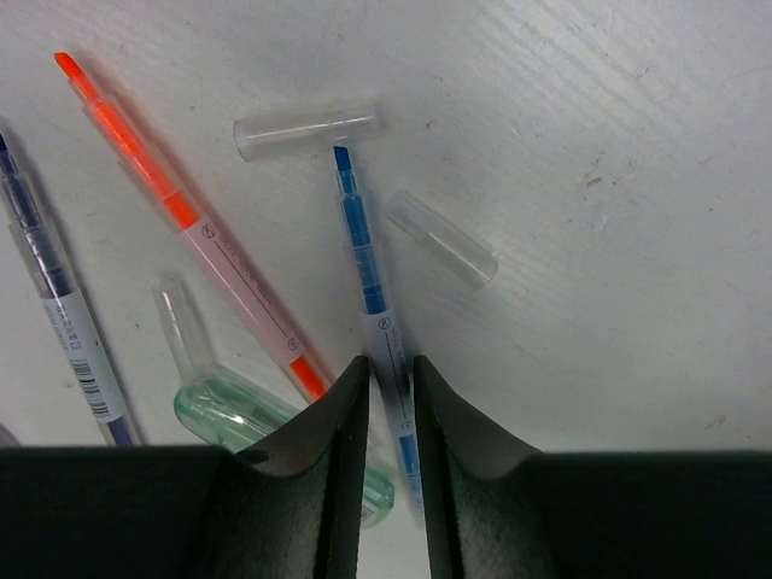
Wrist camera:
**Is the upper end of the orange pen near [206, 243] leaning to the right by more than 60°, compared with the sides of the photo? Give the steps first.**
Ends: upper [59, 51]; lower [322, 394]
Result: No.

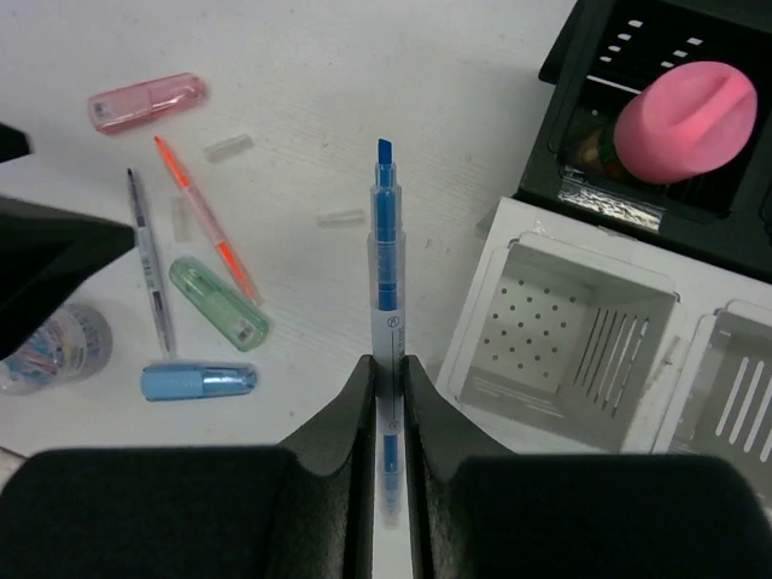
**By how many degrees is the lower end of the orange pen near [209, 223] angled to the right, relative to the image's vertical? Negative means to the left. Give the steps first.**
Ends: lower [256, 301]; upper [157, 136]
Result: 31

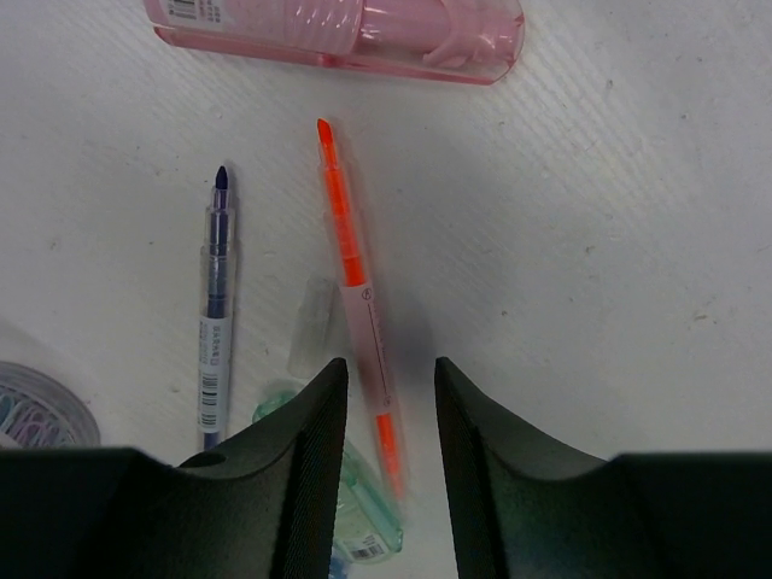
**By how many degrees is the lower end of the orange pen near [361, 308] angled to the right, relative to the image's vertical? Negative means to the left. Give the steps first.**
Ends: lower [402, 498]; upper [321, 119]
Result: 12

